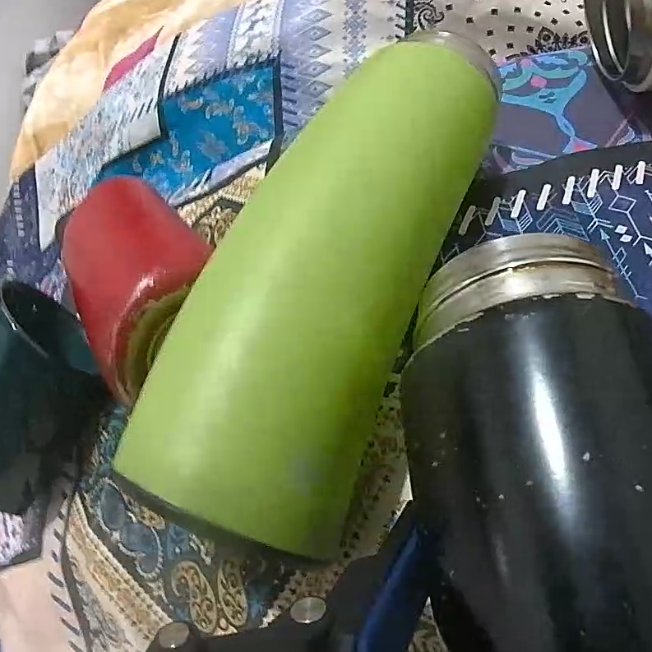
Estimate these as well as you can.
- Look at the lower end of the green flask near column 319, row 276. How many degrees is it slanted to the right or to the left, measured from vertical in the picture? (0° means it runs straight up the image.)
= to the left by 26 deg
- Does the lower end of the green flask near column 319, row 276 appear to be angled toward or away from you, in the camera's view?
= toward me
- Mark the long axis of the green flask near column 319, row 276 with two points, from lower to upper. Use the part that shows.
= column 226, row 540 and column 466, row 38
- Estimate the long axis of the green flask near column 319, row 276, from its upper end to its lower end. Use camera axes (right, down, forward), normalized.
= [-0.36, 0.85, -0.38]
